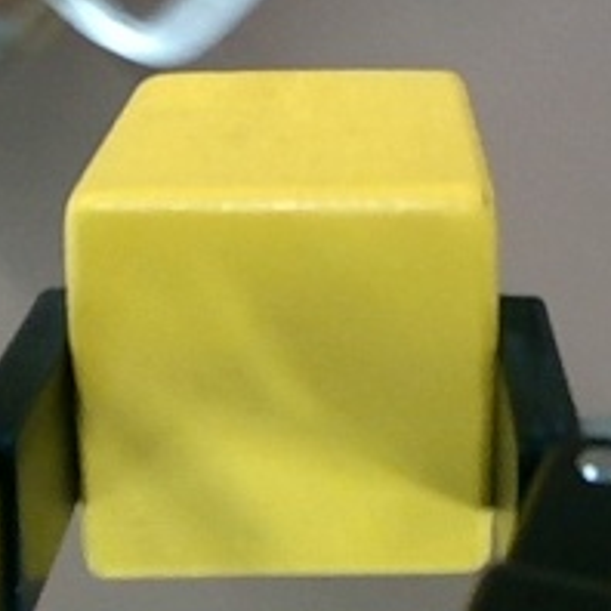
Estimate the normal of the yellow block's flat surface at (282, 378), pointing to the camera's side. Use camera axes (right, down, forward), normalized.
(-0.06, 0.40, -0.92)
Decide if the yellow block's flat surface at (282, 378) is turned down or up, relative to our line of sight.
Down.
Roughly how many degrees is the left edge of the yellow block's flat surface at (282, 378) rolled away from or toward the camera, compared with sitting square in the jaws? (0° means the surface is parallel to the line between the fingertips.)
0°.
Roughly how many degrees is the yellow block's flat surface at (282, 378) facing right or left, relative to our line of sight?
Left by 5°.
